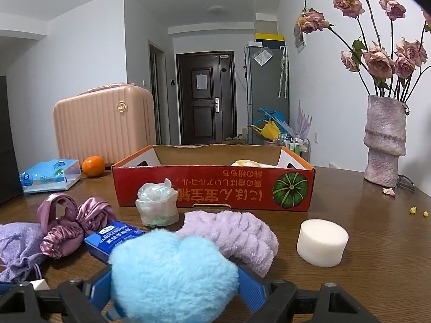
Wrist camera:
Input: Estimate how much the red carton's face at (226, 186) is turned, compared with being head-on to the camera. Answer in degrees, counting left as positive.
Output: 0
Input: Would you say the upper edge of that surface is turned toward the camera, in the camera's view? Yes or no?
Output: Yes
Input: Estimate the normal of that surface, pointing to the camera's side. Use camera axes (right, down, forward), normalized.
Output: [-0.04, 0.27, -0.96]
